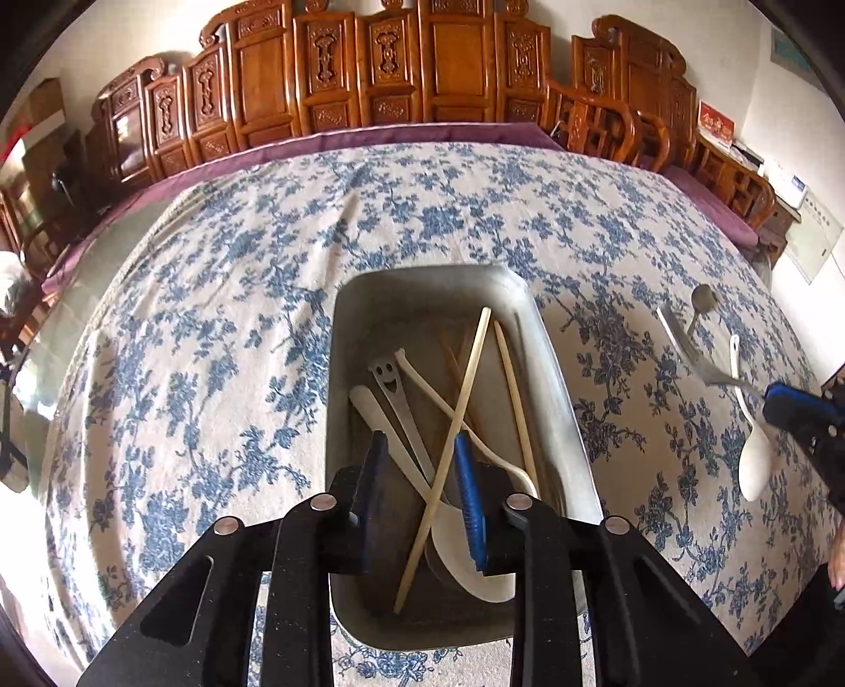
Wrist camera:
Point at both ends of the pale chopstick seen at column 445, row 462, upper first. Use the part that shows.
column 487, row 307 and column 394, row 613
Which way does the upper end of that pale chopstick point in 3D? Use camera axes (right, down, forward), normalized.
[0.30, -0.82, 0.49]
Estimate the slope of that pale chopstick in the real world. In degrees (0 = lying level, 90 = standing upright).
5°
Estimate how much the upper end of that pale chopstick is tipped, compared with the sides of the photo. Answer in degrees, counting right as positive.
17
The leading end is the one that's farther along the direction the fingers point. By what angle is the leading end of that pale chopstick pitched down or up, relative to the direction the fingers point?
Up by 47°
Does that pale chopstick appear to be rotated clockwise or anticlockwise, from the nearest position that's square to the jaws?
Clockwise
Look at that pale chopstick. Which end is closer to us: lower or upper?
The lower end
